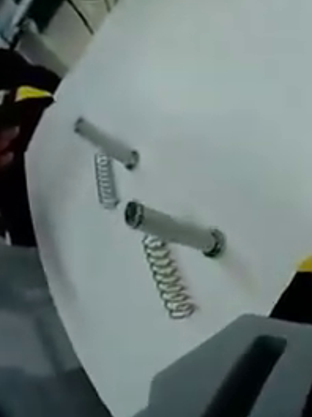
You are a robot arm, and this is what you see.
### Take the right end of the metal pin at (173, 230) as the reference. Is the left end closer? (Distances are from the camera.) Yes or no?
Yes.

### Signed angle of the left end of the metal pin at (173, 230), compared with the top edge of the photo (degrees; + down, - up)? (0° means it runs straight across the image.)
-20

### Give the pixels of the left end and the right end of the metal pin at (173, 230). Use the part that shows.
(124, 210) and (224, 246)

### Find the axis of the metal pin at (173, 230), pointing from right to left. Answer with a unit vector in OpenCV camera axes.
[-0.75, -0.27, -0.60]

